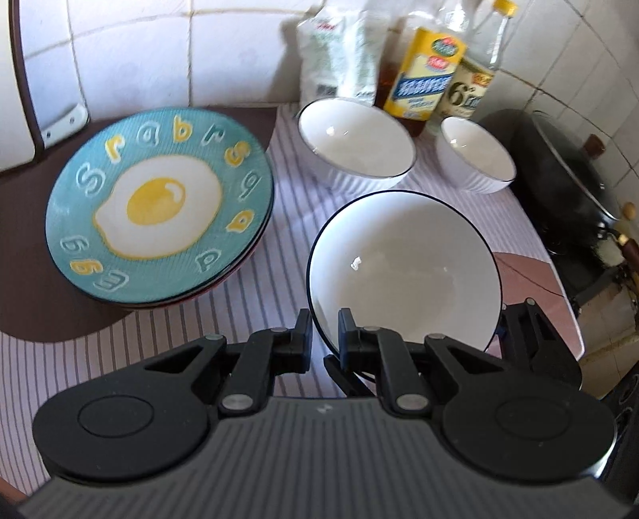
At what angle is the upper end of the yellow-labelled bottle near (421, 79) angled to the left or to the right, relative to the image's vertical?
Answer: 24° right.
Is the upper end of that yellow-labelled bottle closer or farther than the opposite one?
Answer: Closer.
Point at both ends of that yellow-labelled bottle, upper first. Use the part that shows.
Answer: (443, 31) and (398, 129)
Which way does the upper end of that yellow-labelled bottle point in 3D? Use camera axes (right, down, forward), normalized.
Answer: [0.20, -0.50, -0.85]
